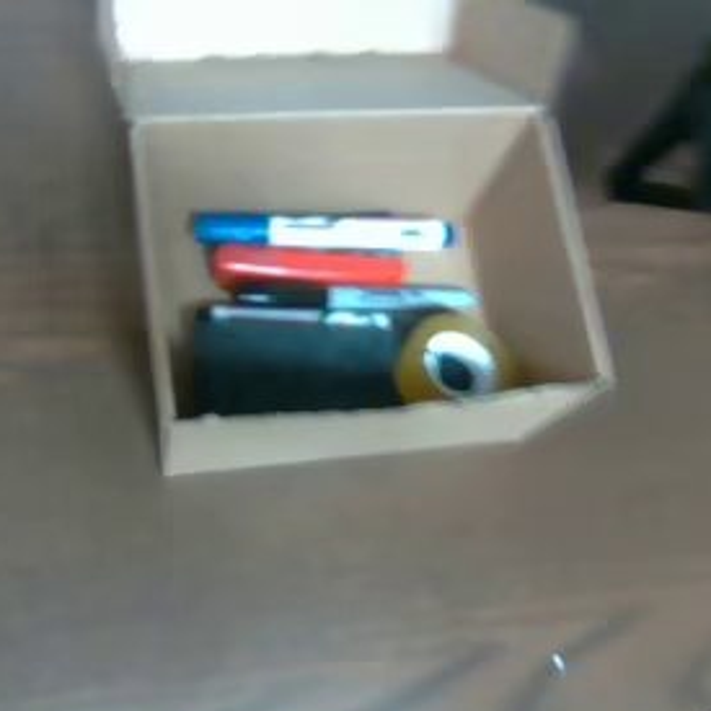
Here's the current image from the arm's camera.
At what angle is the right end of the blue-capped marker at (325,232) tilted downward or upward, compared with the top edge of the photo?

Down by 2°.

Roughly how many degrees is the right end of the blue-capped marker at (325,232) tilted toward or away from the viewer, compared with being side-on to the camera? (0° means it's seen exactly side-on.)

Away by 15°.

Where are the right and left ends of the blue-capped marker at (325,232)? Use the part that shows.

(456,237) and (195,228)

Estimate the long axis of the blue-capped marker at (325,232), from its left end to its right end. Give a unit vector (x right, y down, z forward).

[0.96, 0.01, 0.29]

